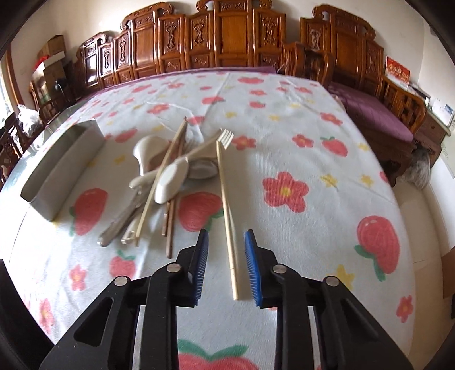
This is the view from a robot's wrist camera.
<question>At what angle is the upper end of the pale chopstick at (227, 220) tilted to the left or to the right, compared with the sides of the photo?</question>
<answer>7 deg left</answer>
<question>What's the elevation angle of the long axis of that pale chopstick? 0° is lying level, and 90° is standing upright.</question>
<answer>0 deg</answer>
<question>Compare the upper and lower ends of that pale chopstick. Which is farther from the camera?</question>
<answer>upper</answer>
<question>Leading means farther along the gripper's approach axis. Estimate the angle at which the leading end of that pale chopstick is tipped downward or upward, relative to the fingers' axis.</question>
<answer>37 deg up</answer>
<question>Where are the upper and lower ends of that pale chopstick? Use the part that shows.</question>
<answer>(218, 140) and (236, 300)</answer>
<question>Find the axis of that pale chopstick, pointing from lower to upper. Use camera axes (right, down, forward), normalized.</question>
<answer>x=-0.10, y=-0.76, z=0.64</answer>
